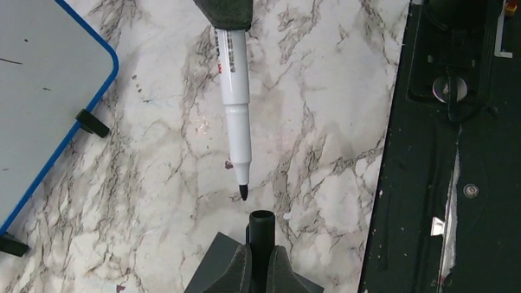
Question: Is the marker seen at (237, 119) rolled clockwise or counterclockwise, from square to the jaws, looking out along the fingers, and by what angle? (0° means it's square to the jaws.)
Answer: 3 degrees counterclockwise

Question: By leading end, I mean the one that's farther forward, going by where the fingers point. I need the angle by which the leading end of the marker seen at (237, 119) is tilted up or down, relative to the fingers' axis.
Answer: 62 degrees up

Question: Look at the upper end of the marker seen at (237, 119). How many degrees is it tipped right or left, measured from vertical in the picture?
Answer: 5 degrees left

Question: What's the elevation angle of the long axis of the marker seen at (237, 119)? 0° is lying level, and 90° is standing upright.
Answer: 36 degrees

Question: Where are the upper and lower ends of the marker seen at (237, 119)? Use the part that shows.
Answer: (230, 28) and (244, 200)

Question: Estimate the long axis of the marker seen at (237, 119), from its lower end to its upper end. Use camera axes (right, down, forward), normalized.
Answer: (-0.06, -0.98, -0.18)

